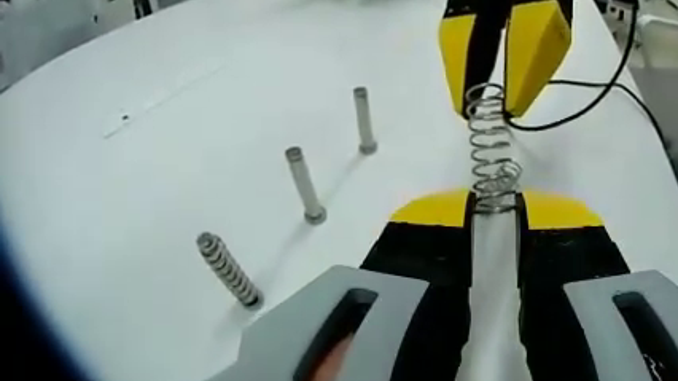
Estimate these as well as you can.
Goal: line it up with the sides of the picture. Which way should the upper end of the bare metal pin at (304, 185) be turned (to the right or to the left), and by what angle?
turn it right by 20 degrees

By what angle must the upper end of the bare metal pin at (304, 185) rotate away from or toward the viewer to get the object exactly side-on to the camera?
turn it away from the viewer by 42 degrees

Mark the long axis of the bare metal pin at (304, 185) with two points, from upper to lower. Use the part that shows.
(292, 147) and (319, 223)

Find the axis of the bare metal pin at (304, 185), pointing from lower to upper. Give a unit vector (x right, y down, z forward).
x=-0.18, y=-0.70, z=-0.69

